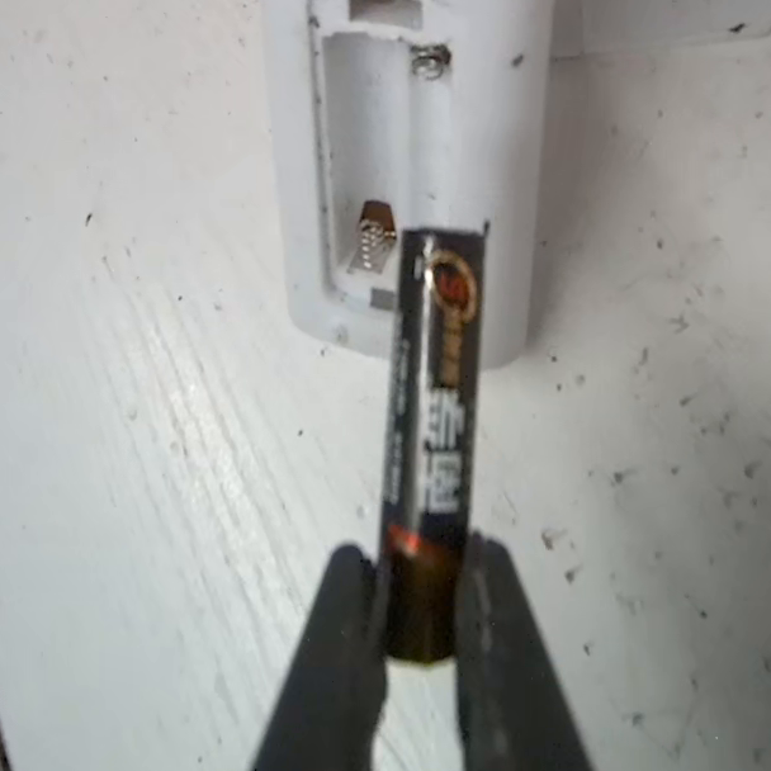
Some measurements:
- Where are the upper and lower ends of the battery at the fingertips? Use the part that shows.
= (441, 230) and (415, 662)
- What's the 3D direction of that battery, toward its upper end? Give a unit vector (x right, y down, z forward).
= x=0.07, y=-0.99, z=-0.09
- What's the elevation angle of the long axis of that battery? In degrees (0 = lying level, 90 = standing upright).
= 10 deg.
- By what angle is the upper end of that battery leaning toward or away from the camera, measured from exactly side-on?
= Toward by 8 deg.
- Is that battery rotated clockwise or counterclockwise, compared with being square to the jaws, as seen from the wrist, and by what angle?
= Clockwise by 5 deg.
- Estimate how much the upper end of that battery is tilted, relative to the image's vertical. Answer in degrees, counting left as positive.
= -3
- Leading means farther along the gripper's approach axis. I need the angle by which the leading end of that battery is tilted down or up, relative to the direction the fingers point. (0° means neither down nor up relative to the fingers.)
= Up by 51 deg.
